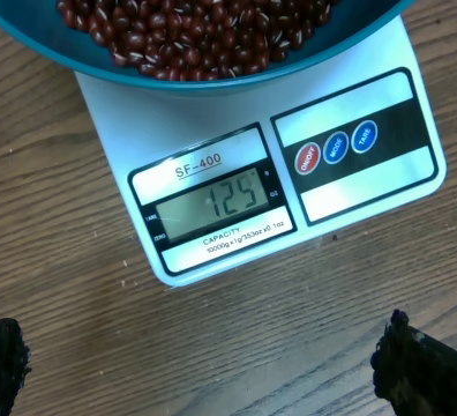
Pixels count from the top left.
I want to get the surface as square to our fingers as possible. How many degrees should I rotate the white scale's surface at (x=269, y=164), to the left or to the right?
0°
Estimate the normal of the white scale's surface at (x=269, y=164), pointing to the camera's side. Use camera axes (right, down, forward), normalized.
[0.05, 0.12, -0.99]
